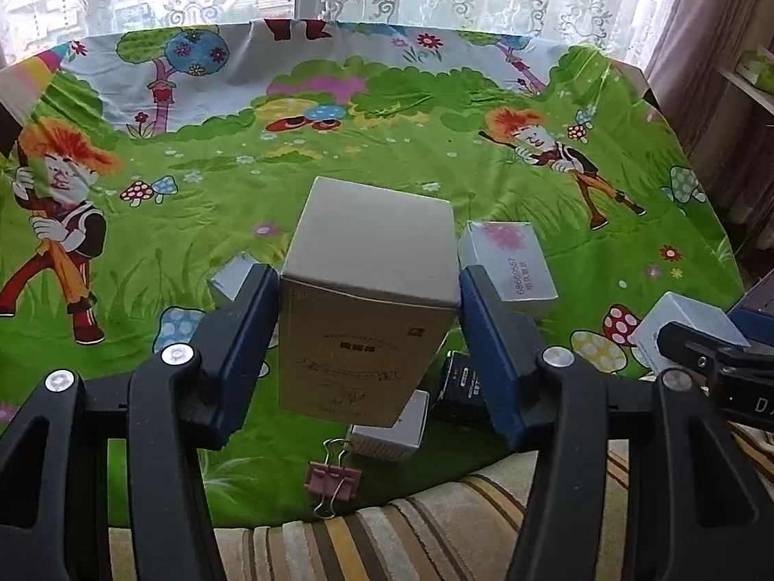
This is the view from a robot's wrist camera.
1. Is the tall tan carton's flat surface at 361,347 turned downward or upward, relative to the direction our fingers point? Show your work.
Normal (right, down, forward): (-0.04, 0.75, -0.66)
Fingers: (-0.06, -0.54, 0.84)
Result: down
